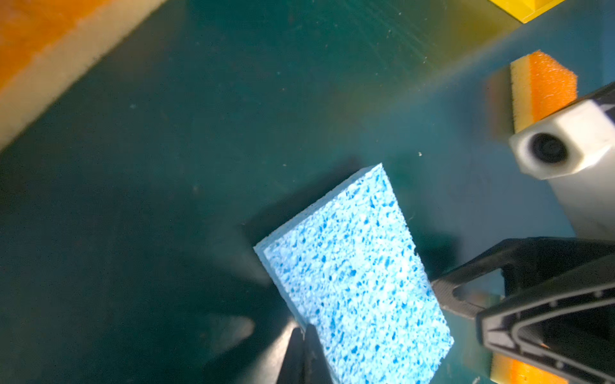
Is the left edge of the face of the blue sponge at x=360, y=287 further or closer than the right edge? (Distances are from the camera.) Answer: closer
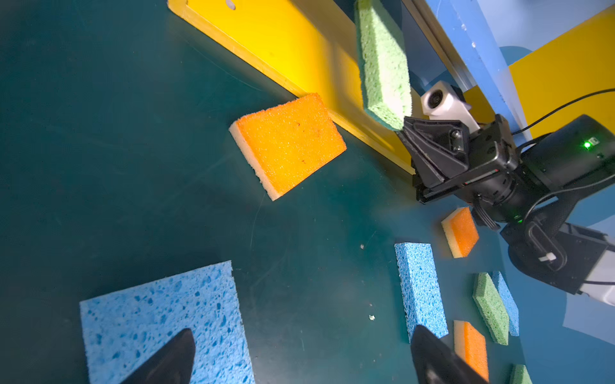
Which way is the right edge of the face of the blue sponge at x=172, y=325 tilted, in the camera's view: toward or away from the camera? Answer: away from the camera
